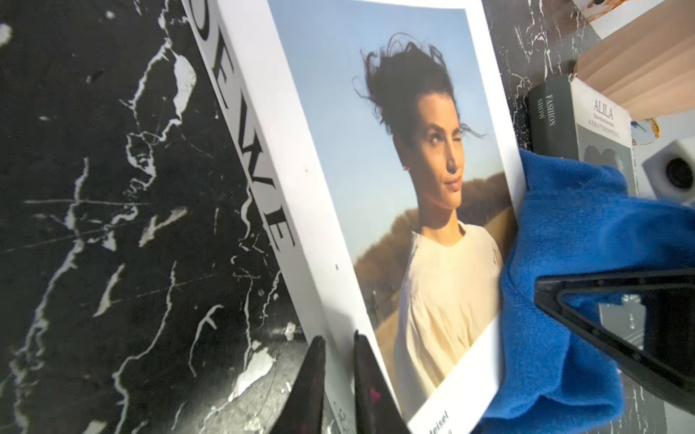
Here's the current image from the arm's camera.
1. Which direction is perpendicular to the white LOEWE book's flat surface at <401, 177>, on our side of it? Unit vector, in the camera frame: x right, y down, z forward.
x=0.53, y=-0.05, z=-0.85
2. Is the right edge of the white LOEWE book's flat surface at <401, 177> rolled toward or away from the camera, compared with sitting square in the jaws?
away from the camera
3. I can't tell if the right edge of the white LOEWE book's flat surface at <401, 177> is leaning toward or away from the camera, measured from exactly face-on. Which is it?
away from the camera
